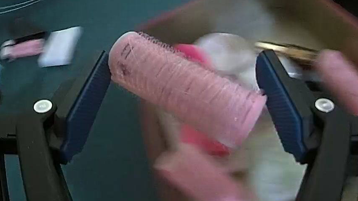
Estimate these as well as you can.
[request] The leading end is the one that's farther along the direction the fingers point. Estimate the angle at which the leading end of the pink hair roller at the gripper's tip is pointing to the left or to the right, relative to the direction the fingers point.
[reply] To the left by 57 degrees
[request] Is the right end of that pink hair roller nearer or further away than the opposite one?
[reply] Nearer
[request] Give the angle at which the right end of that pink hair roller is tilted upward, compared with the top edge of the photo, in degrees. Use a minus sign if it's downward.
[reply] -30
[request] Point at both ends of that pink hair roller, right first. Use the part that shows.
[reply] [253, 126] and [113, 45]
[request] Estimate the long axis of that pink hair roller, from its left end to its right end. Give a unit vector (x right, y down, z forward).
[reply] [0.82, 0.51, -0.28]
